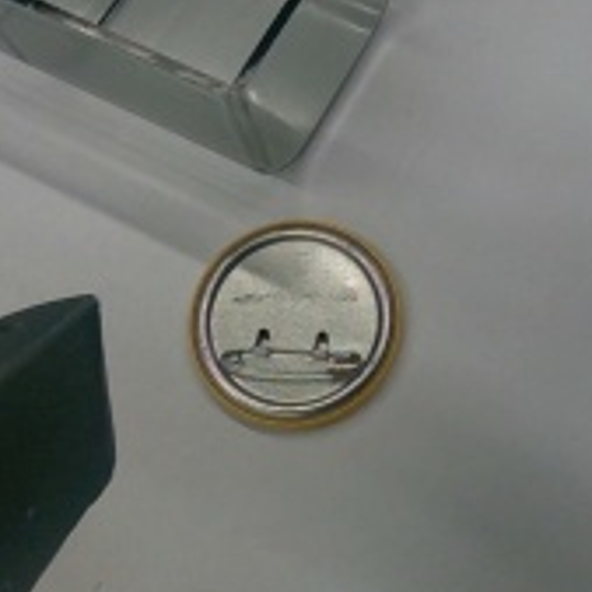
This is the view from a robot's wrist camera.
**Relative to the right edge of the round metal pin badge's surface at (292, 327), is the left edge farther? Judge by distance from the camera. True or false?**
true

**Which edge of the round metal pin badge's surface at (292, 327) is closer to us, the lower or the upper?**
lower

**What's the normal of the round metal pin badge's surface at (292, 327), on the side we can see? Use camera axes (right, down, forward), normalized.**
(-0.14, -0.29, -0.95)

